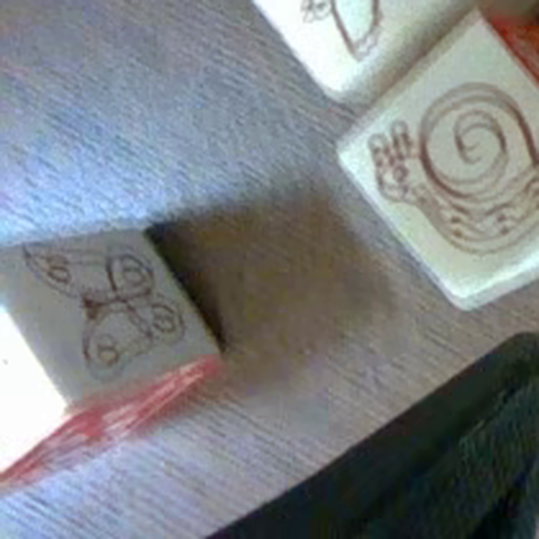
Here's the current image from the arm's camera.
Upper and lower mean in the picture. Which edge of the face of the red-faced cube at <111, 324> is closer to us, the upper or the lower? lower
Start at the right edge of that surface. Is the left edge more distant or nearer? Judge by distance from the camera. nearer
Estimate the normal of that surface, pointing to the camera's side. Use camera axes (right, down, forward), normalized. x=0.62, y=-0.53, z=-0.58
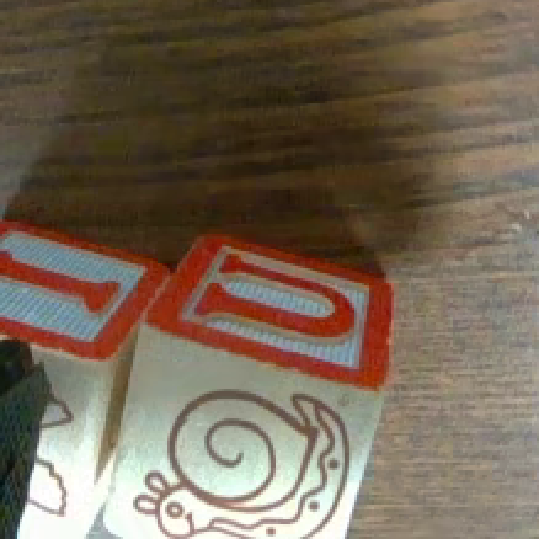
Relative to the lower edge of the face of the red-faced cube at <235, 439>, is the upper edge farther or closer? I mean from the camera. closer
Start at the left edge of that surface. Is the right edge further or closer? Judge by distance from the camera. closer
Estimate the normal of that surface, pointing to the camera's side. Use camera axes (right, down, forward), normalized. x=-0.16, y=0.43, z=-0.89
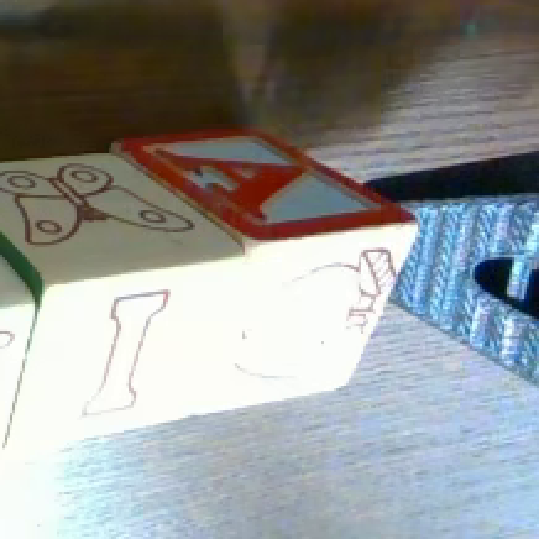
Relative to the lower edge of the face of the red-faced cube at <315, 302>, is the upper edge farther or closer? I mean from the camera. closer
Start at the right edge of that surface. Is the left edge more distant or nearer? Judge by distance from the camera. nearer
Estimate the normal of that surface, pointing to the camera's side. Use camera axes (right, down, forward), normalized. x=0.69, y=0.50, z=-0.53
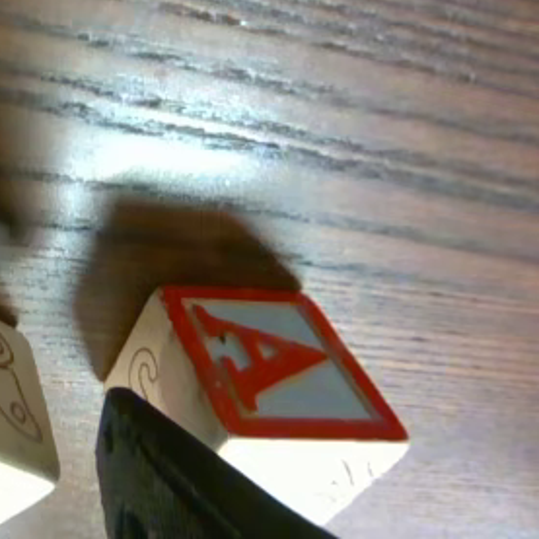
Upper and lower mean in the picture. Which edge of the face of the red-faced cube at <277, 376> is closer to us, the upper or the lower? lower
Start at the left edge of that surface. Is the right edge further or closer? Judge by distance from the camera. further
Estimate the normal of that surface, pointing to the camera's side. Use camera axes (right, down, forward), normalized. x=0.41, y=-0.72, z=-0.56
